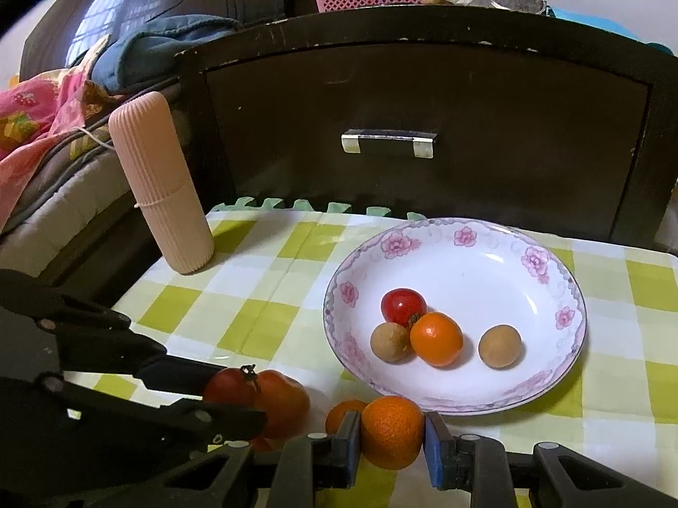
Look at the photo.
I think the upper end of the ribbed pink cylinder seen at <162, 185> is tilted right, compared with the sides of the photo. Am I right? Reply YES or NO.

NO

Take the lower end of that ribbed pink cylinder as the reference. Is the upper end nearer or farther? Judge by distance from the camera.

nearer

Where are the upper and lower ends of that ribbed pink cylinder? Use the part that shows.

<136, 98> and <196, 272>

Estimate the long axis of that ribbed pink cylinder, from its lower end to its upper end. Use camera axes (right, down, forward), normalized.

x=-0.09, y=-0.79, z=-0.61

